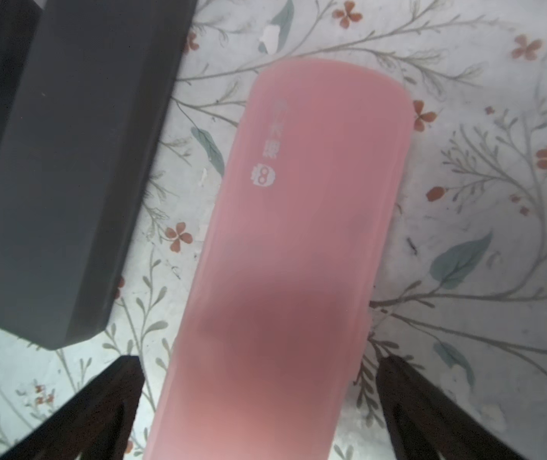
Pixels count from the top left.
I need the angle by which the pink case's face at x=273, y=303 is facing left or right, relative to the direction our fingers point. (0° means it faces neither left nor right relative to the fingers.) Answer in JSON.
{"direction": "left", "degrees": 8}
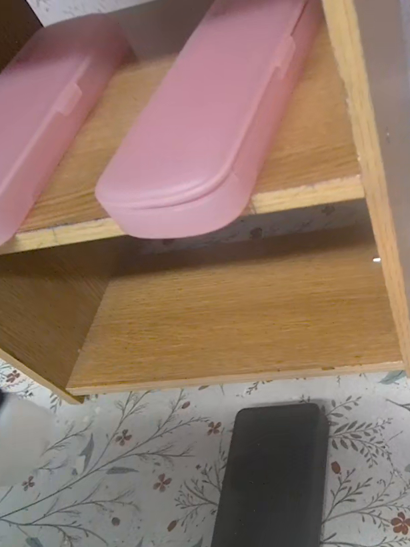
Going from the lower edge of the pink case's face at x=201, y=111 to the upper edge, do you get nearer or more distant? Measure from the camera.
more distant
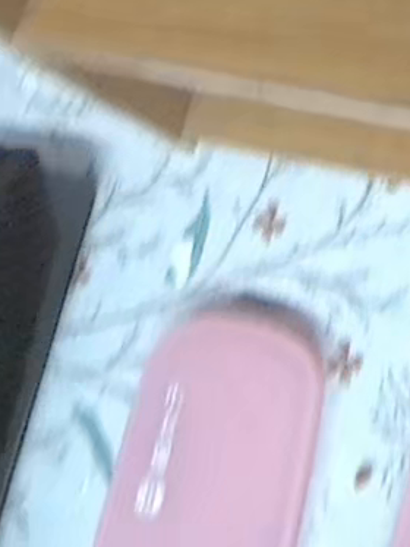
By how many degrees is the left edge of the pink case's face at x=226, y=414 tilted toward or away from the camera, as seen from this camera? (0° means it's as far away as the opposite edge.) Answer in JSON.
{"direction": "away", "degrees": 19}
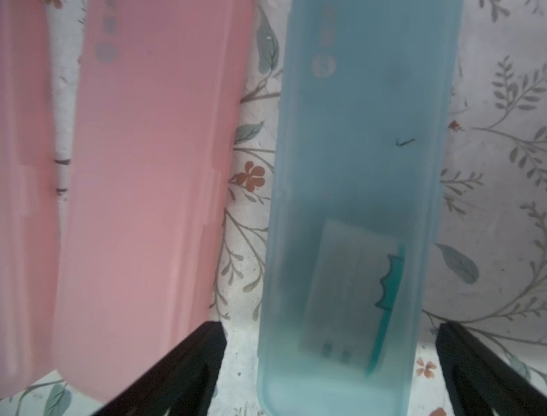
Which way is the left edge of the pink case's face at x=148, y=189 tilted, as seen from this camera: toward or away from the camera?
away
